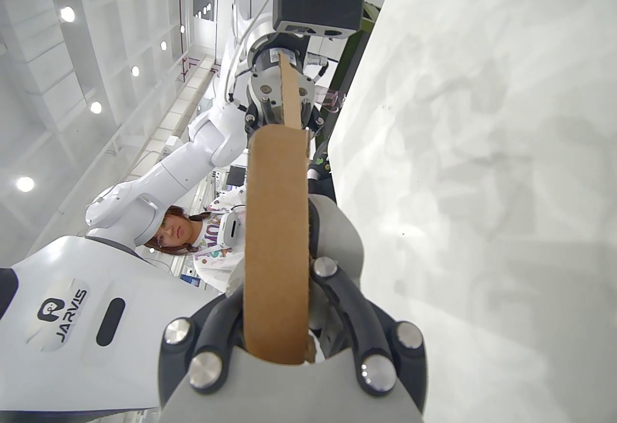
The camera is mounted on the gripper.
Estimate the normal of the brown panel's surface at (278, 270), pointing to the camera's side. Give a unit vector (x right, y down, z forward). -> (0.15, -0.12, -0.98)
